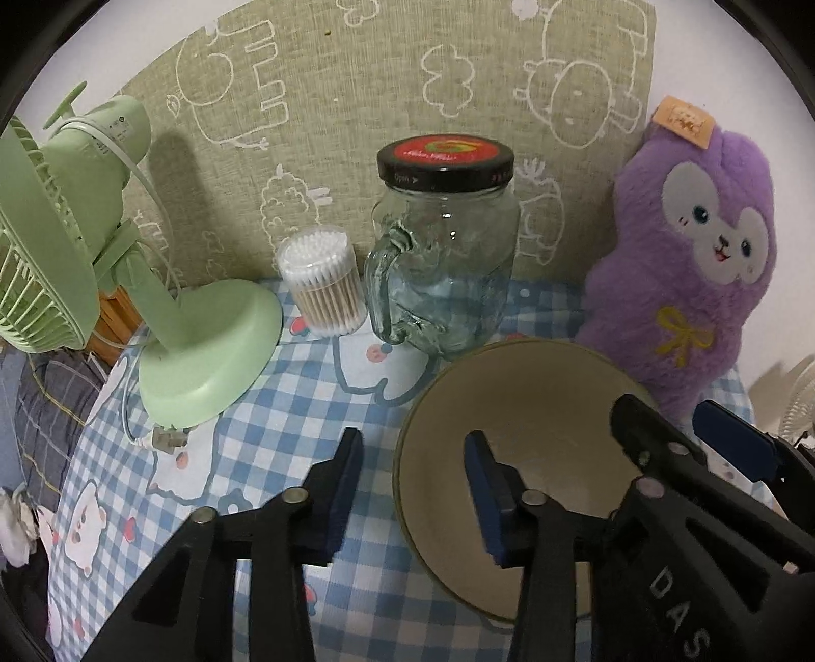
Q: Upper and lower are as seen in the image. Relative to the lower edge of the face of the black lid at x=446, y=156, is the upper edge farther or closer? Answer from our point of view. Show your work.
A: Normal (right, down, forward): (-0.09, -0.63, -0.77)
Result: Farther
